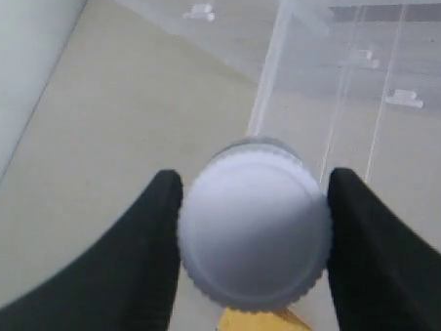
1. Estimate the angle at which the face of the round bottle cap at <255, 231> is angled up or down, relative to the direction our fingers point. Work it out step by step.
Normal (right, down, forward): [-0.07, 0.25, -0.97]
Fingers: [0.05, -0.51, 0.86]
Result: Up by 17 deg.
